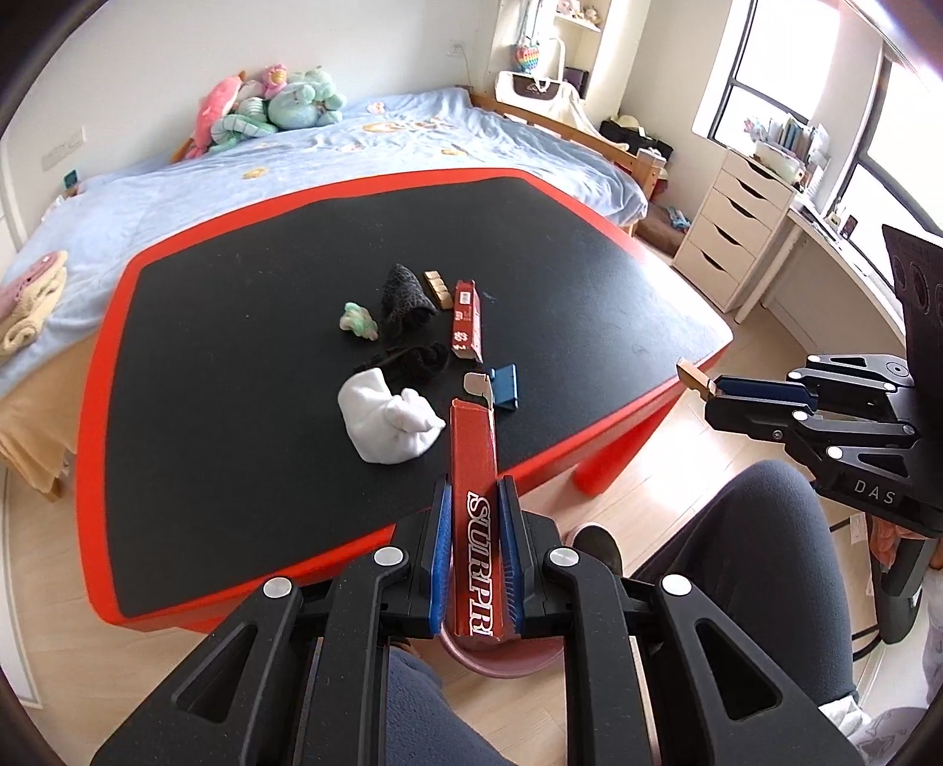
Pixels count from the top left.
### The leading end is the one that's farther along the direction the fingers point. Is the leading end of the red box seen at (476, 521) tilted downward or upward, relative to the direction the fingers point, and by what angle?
46 degrees upward

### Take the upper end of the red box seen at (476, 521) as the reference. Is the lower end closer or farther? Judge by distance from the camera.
closer

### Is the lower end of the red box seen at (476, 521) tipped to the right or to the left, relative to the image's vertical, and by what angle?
2 degrees to the right

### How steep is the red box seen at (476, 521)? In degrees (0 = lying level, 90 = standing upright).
6 degrees

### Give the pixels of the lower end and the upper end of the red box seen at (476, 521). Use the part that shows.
(480, 642) and (472, 399)

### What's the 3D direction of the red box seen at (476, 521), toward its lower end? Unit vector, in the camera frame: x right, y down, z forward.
[0.02, 0.85, -0.53]

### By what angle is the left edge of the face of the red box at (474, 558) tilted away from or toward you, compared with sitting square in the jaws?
15 degrees toward me

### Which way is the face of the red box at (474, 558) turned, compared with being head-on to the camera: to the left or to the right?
to the right

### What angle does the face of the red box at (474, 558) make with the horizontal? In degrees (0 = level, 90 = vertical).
11 degrees

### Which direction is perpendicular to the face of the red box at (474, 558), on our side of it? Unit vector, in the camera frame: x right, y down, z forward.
[0.26, -0.48, -0.84]

